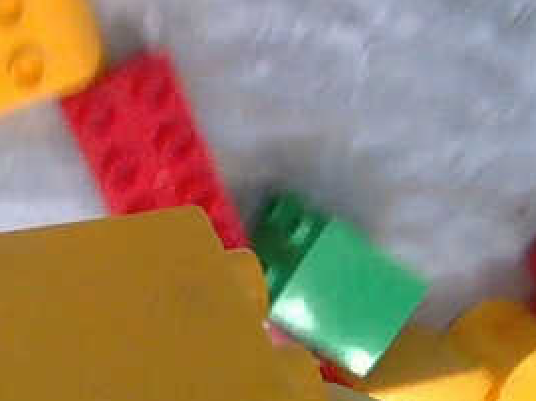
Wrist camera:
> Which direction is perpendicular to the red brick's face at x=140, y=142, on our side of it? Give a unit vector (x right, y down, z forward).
[0.35, 0.25, -0.90]
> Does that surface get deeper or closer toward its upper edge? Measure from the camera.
Closer
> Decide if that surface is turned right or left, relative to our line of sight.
Right
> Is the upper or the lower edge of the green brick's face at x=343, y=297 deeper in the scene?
The lower edge
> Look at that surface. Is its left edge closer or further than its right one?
Closer
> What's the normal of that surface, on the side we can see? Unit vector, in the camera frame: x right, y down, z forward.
[0.38, 0.25, -0.89]
